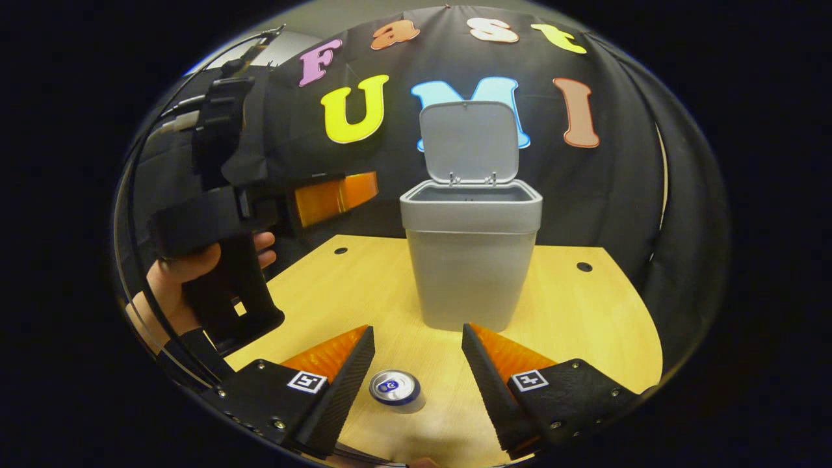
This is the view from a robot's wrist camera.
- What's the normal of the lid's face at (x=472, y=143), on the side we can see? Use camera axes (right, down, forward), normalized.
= (-0.29, 0.54, -0.79)
